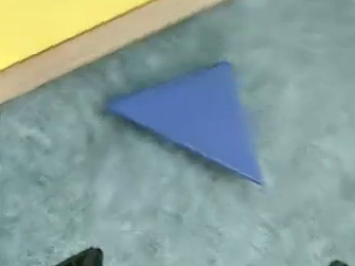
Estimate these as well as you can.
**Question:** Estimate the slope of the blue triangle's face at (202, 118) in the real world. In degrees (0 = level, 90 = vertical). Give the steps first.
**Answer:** Normal (right, down, forward): [0.19, 0.00, -0.98]
Up: [0.23, 0.10, -0.97]
Result: 6 deg

